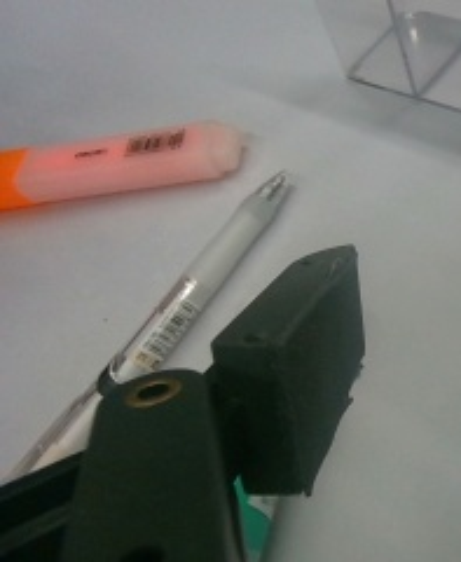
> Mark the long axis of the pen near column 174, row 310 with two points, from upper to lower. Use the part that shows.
column 289, row 176 and column 23, row 484
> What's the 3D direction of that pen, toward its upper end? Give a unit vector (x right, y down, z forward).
[0.59, -0.79, 0.16]
